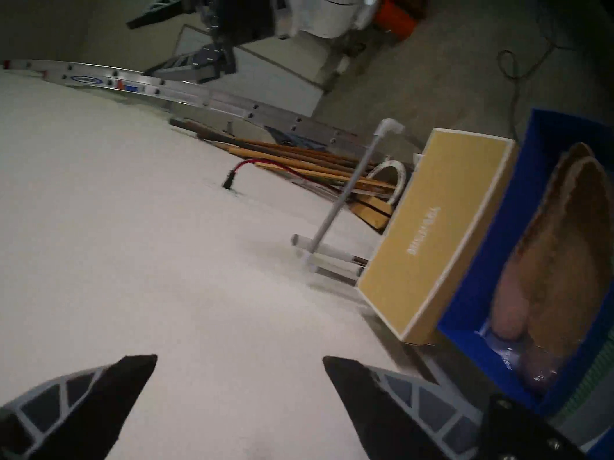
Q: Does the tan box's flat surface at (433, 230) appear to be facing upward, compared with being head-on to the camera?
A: Yes
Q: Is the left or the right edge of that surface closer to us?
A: The right edge
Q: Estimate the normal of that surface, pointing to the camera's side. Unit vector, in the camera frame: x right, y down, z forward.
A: [-0.87, -0.28, -0.41]
